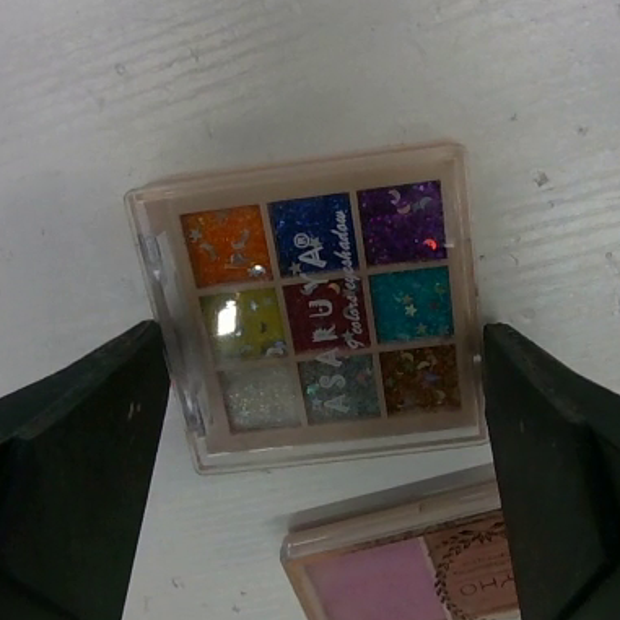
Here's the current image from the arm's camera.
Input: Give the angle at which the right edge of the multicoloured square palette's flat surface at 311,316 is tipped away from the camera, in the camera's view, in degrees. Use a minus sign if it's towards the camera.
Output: -5
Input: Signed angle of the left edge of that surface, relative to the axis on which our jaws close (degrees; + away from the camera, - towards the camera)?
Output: 2
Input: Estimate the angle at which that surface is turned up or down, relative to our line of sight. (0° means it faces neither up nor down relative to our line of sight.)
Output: 25° down.
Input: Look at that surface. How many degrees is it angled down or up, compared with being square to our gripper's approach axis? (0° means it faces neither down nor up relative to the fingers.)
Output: 30° up.
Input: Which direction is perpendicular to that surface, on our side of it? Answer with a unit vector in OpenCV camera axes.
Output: x=-0.09, y=0.42, z=-0.90
